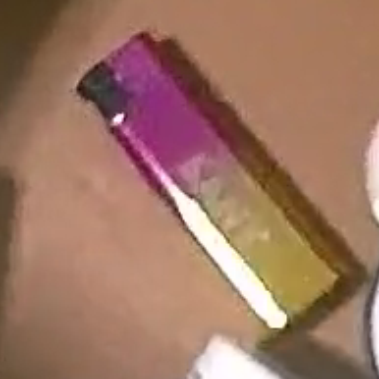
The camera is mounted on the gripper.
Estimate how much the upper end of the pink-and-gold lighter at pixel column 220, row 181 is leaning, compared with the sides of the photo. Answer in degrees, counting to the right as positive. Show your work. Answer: Ends: upper column 114, row 49; lower column 327, row 313
Result: -39
